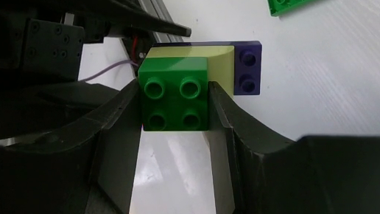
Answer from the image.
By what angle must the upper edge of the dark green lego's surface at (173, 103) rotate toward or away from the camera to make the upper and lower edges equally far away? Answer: Turn it 22° away from the camera
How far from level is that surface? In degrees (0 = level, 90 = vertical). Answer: 52°
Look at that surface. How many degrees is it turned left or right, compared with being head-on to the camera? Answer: 4° left
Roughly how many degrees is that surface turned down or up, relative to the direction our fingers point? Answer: 38° up
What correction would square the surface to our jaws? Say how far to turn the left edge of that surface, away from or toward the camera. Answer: Turn it 1° toward the camera
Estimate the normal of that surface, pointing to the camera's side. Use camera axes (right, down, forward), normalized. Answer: x=-0.02, y=0.39, z=-0.92
